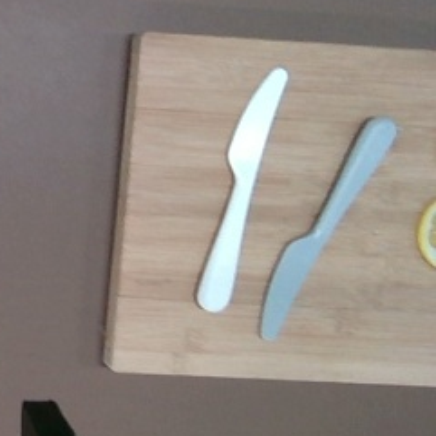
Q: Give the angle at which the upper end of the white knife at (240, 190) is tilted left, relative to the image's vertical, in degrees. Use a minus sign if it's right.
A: -13
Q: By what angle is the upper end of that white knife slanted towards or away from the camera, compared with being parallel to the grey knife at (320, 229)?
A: towards the camera by 7 degrees
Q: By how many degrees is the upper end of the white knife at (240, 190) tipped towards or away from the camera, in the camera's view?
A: 0 degrees
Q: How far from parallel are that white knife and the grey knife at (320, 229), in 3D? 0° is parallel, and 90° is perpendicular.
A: 18 degrees
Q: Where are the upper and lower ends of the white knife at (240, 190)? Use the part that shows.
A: (268, 66) and (211, 311)
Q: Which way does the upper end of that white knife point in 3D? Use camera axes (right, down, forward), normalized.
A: [0.22, -0.97, -0.05]
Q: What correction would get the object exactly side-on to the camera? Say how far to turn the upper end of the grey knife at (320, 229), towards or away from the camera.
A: turn it towards the camera by 7 degrees
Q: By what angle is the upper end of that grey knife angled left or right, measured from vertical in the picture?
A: right by 32 degrees
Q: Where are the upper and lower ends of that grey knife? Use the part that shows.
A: (389, 118) and (256, 334)
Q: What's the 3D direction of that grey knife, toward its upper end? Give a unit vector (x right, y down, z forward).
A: [0.48, -0.87, 0.07]
